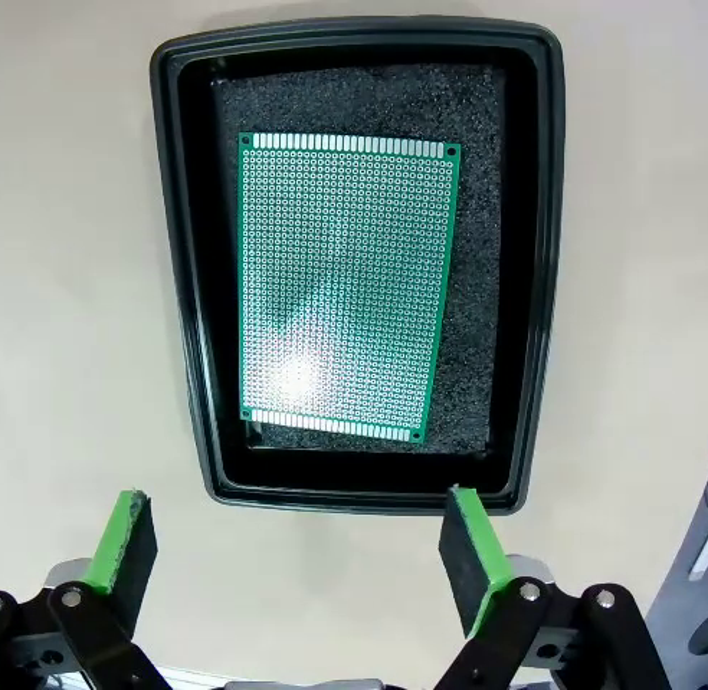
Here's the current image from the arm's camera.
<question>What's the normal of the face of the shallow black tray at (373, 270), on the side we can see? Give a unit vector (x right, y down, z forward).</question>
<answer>[-0.06, 0.35, -0.93]</answer>
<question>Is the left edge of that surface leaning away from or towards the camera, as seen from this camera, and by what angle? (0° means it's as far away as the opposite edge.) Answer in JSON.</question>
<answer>{"direction": "away", "degrees": 1}</answer>
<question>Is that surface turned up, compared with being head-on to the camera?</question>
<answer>No</answer>
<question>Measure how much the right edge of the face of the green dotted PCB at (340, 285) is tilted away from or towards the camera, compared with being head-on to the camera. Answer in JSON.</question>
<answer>{"direction": "towards", "degrees": 5}</answer>
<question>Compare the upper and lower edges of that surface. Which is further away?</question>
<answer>Lower</answer>
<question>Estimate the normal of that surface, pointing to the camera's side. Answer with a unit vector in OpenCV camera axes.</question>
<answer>[-0.07, 0.36, -0.93]</answer>
